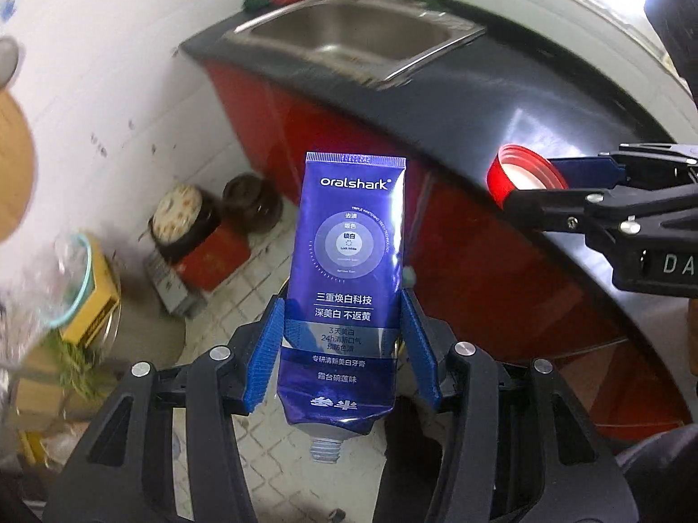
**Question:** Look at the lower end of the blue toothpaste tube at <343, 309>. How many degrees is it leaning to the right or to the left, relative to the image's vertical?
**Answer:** 6° left

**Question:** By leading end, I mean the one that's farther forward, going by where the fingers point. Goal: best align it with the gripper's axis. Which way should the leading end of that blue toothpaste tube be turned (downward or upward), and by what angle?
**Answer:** turn it 53° down

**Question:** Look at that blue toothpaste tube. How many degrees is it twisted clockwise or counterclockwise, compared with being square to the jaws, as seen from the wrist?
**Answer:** 7° CW

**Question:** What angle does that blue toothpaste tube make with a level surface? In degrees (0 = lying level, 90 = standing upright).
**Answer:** 5°

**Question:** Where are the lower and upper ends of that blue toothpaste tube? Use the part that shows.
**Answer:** <326, 462> and <357, 153>

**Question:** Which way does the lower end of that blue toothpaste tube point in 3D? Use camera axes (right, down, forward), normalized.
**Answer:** x=-0.09, y=0.96, z=-0.27

